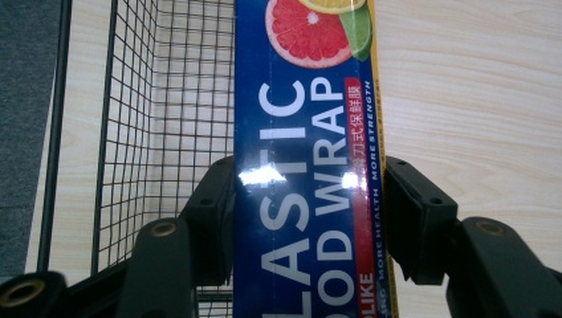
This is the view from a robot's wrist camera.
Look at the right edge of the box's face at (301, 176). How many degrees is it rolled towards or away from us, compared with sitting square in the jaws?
0°

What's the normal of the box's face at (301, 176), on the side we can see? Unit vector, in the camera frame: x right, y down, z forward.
[0.00, -0.13, -0.99]

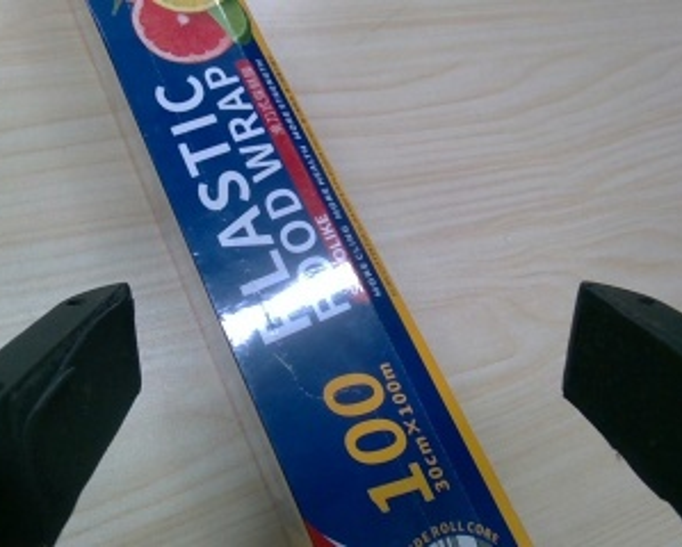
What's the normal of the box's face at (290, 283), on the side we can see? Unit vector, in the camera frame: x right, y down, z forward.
[0.19, -0.31, -0.93]

